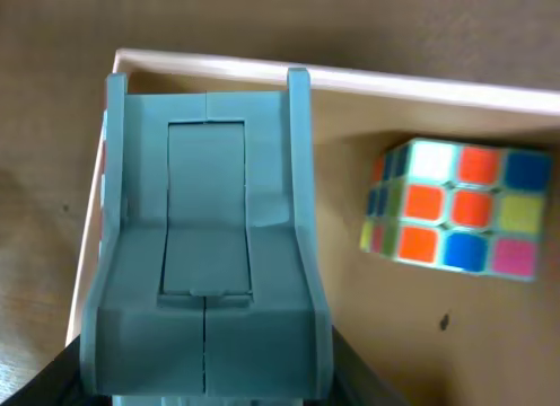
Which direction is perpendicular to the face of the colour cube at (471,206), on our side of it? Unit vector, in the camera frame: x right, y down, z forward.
(0.04, -0.06, -1.00)

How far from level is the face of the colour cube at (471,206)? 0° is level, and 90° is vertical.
1 degree

